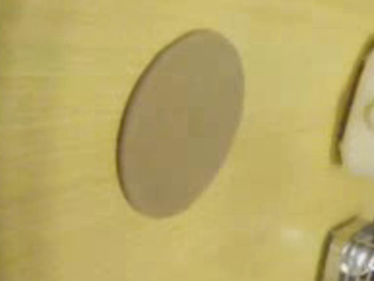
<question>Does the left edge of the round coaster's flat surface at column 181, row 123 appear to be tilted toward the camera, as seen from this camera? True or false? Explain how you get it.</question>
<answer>Normal (right, down, forward): x=0.79, y=0.33, z=-0.51
Result: true</answer>
